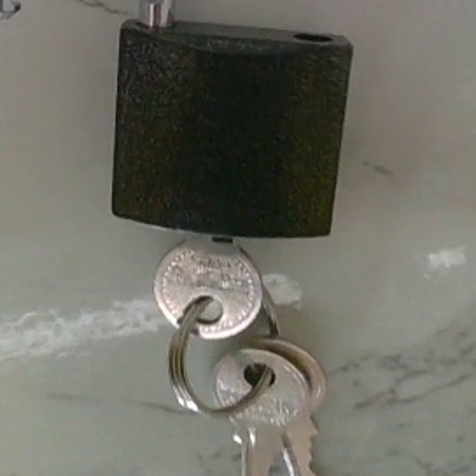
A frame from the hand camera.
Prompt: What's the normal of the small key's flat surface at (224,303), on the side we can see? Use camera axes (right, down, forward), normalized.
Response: [-0.11, 0.23, -0.97]

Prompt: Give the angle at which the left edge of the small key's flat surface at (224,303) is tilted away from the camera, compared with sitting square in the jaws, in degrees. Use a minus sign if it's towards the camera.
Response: 7

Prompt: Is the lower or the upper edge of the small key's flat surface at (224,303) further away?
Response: lower

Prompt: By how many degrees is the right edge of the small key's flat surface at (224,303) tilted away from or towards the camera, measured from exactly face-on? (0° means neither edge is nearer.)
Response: 8° towards

